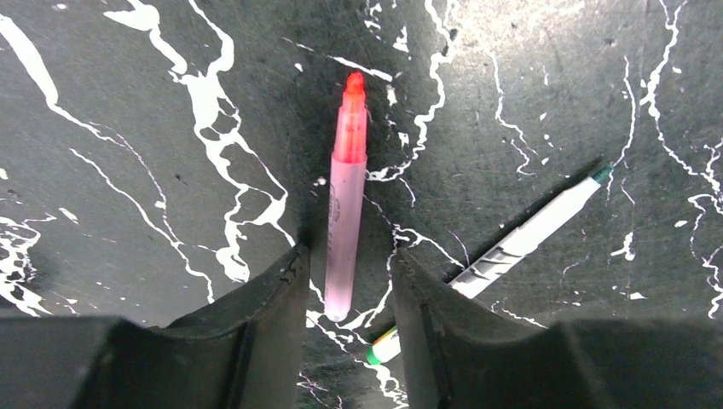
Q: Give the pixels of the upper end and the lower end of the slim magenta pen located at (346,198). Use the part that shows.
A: (357,72) and (335,321)
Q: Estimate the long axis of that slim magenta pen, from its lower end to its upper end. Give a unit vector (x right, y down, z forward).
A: [0.09, -0.80, -0.59]
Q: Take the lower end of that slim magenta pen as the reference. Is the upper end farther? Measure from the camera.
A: No.
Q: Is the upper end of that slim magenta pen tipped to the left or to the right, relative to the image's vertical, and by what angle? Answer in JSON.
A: {"direction": "right", "degrees": 5}
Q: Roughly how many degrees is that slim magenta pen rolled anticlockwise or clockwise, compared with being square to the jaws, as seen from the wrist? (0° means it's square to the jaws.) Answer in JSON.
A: {"direction": "clockwise", "degrees": 5}
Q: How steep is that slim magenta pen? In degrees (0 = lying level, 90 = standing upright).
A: 1°.
